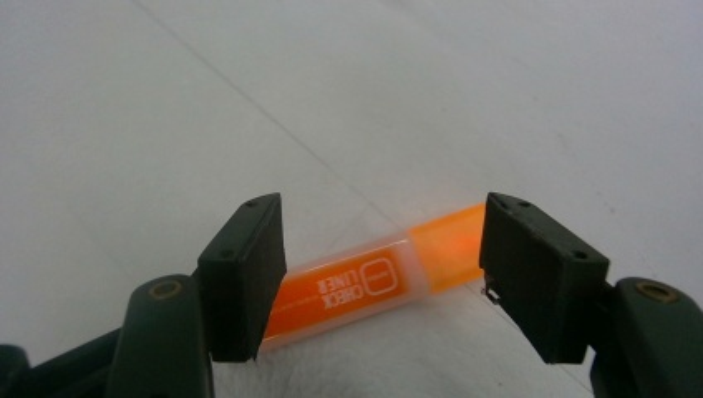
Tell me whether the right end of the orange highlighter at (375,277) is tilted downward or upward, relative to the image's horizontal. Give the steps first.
Ends: right (496,230); left (253,324)
Result: up
